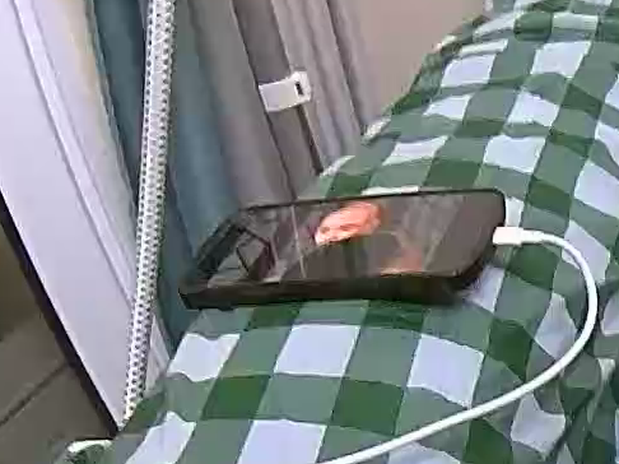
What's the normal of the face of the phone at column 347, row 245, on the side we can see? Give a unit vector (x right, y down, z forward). x=-0.27, y=-0.85, z=-0.46
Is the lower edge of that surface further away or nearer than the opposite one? Nearer.
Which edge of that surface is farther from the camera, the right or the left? Left.
